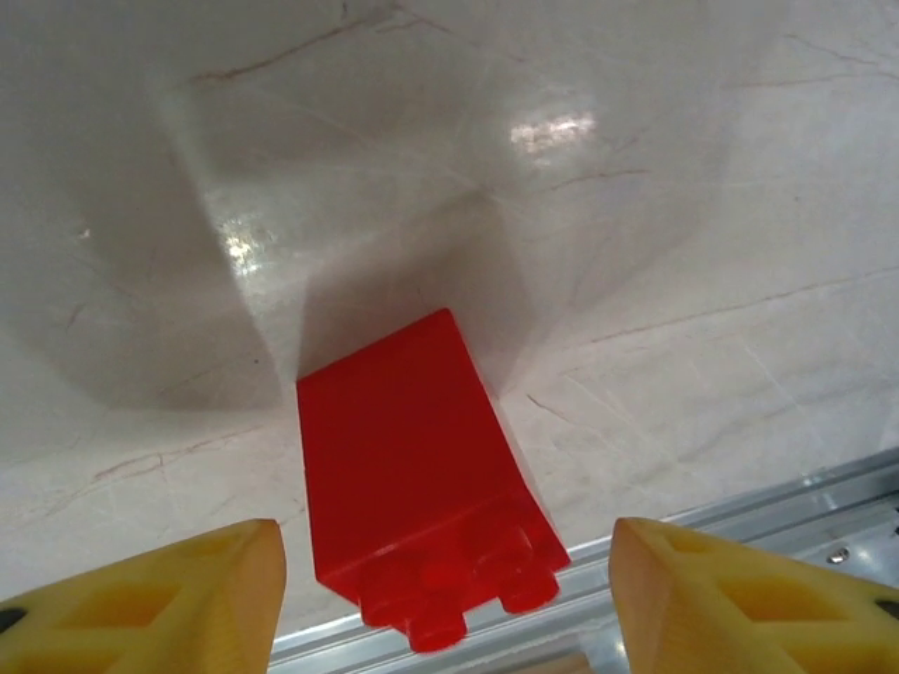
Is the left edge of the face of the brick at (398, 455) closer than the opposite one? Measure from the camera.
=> No.
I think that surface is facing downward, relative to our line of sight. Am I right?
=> No.
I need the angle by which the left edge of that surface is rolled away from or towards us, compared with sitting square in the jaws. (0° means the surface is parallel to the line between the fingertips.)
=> Away from us by 20°.
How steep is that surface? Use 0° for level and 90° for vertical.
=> 89°.
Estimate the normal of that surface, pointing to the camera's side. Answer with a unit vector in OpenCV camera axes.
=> [-0.34, -0.63, -0.70]
